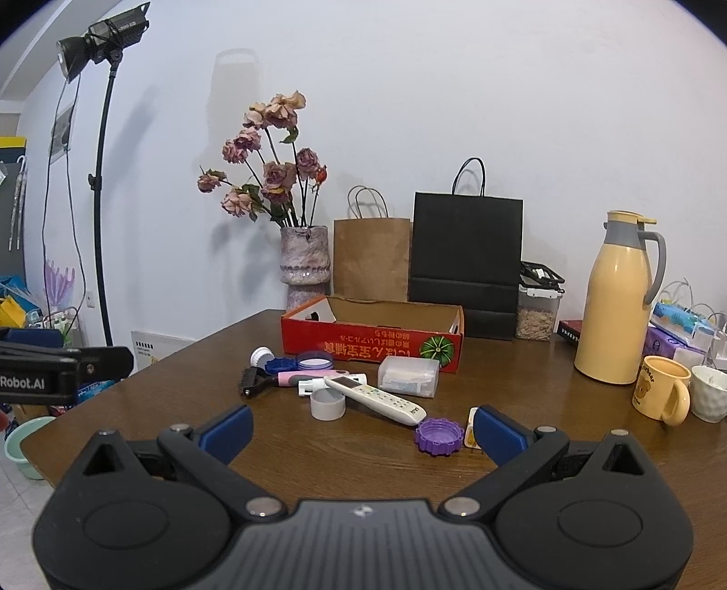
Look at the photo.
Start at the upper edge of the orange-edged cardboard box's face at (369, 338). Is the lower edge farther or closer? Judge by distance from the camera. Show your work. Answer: Normal (right, down, forward): x=-0.27, y=0.22, z=-0.94
Result: Farther
